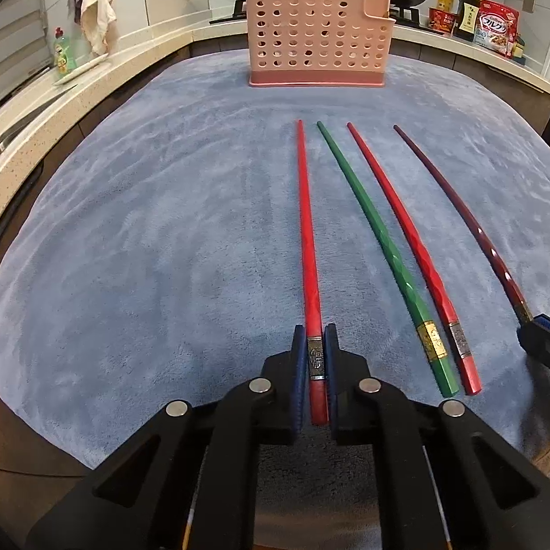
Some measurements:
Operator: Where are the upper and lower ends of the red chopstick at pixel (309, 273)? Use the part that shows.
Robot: (299, 120) and (321, 425)
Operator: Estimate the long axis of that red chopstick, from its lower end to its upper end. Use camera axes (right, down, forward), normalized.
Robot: x=0.01, y=-0.86, z=0.51
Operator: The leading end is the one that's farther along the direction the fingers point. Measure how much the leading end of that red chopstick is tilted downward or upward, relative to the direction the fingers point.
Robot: 41° upward.
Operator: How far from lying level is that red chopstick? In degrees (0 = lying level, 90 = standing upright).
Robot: 0°.
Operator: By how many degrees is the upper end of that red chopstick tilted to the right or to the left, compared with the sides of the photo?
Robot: 4° to the left.
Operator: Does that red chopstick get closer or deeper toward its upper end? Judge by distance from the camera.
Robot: Deeper.
